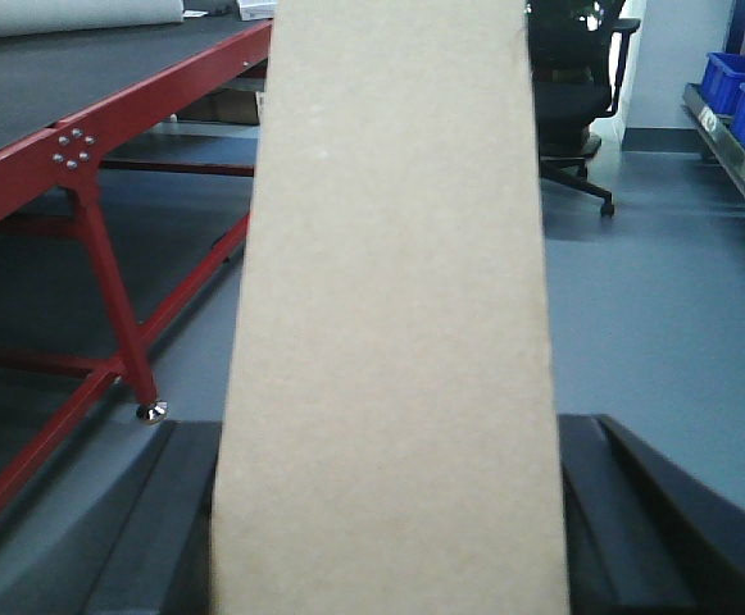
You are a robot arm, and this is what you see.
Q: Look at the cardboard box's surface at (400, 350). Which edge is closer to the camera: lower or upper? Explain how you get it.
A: Normal (right, down, forward): [-0.02, -0.26, -0.96]
Result: Lower.
